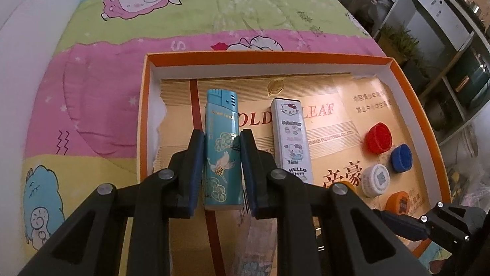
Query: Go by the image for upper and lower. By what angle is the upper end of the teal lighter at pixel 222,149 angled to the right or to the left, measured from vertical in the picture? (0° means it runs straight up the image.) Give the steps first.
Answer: Ends: upper 219,89; lower 225,209
Result: 3 deg left.
